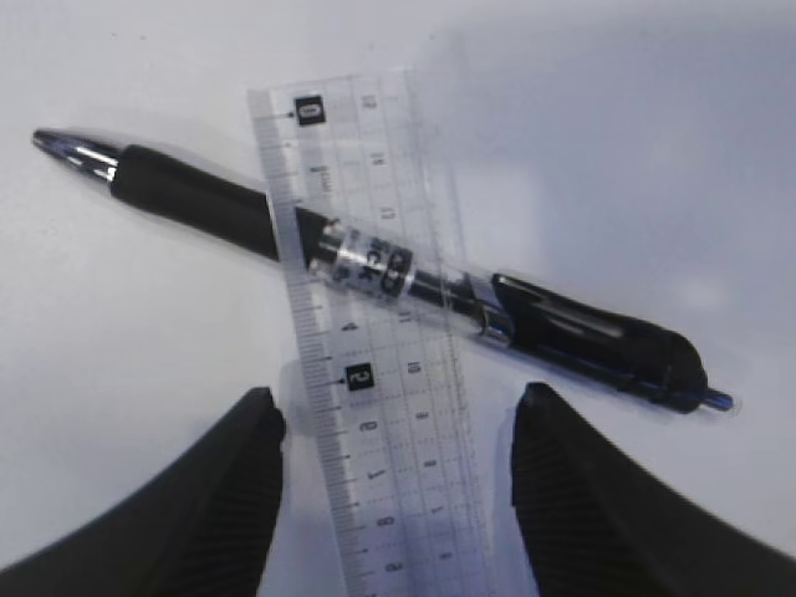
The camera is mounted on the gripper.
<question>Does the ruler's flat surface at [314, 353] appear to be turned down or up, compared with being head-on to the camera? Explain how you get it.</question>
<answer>Normal (right, down, forward): [0.16, 0.11, -0.98]
Result: Down</answer>
